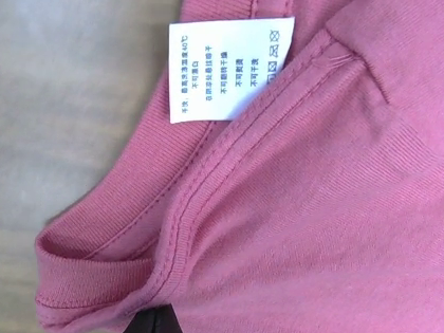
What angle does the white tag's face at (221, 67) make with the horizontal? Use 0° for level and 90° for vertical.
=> 4°.
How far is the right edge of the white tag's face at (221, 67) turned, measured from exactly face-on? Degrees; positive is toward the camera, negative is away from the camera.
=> -11
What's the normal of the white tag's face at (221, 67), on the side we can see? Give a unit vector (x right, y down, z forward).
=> [0.19, 0.24, -0.95]
